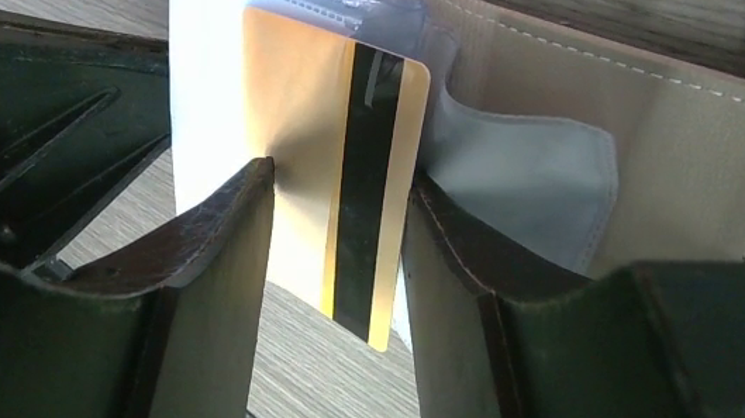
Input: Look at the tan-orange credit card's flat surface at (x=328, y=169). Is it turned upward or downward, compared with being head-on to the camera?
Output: downward
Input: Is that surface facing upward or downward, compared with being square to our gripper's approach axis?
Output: upward
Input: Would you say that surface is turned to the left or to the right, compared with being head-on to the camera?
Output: to the left
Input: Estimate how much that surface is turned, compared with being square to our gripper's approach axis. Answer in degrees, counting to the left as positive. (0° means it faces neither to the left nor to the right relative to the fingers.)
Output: 36
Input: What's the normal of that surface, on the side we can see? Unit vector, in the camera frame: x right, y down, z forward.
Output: [-0.51, 0.44, -0.74]
